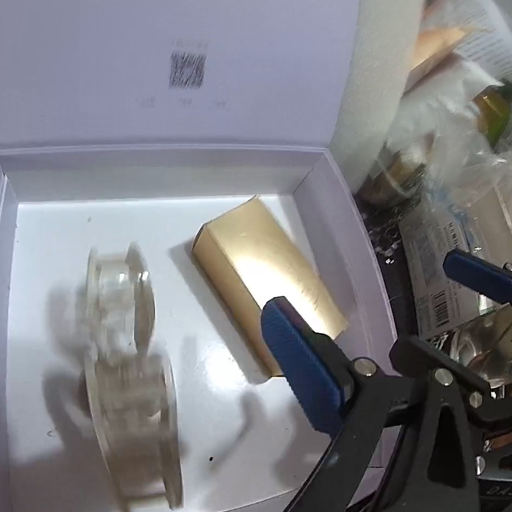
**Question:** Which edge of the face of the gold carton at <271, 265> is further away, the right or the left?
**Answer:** right

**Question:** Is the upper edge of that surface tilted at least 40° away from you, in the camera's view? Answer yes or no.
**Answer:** no

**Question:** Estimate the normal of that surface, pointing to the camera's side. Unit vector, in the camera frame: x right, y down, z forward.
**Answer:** (0.37, -0.38, -0.85)

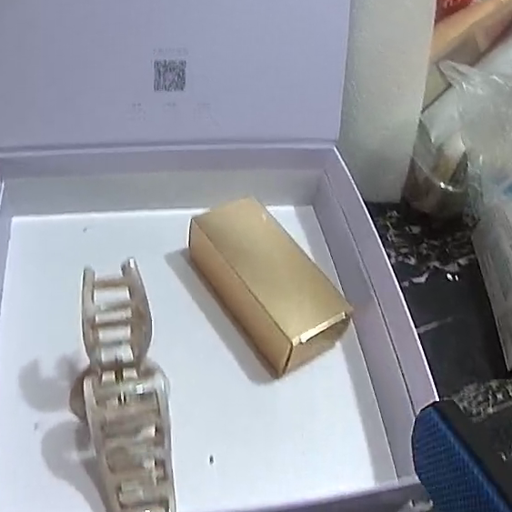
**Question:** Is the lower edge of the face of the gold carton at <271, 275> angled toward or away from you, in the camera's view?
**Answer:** toward

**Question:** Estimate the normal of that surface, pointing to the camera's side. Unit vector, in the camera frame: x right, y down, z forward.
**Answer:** (0.14, -0.61, -0.78)

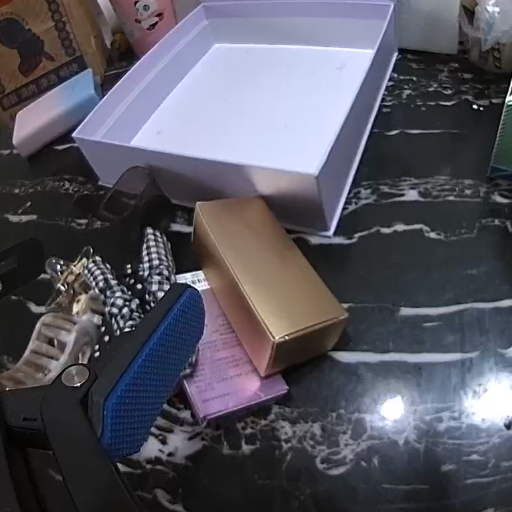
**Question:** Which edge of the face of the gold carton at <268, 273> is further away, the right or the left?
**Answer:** right

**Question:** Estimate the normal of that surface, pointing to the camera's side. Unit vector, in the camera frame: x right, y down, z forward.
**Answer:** (0.18, -0.69, -0.70)

